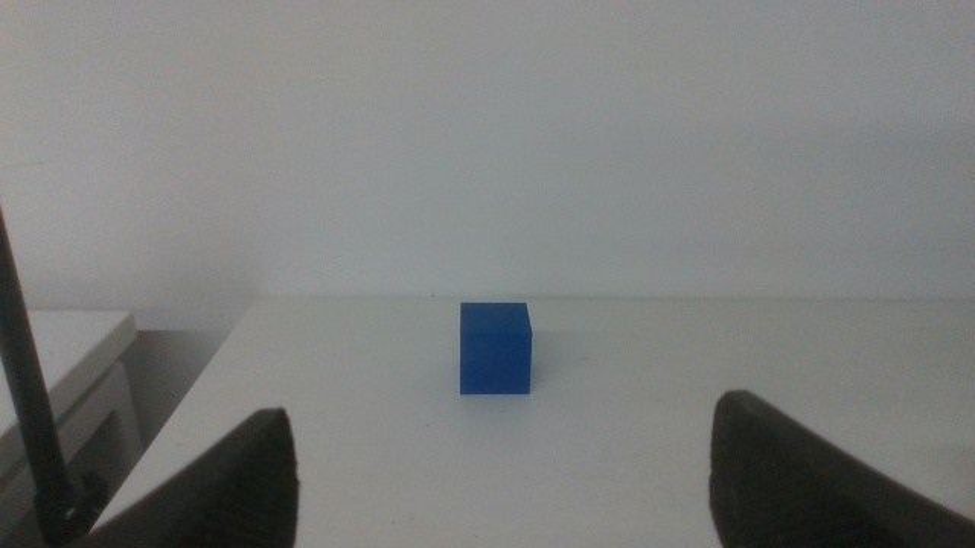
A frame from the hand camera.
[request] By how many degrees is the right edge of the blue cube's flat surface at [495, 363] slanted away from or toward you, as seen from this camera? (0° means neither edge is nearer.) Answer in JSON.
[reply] {"direction": "toward", "degrees": 1}
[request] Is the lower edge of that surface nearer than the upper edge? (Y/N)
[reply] N
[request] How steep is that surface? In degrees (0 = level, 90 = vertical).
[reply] 84 degrees
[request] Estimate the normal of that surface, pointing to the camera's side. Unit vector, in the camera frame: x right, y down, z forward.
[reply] (-0.03, 0.48, -0.87)
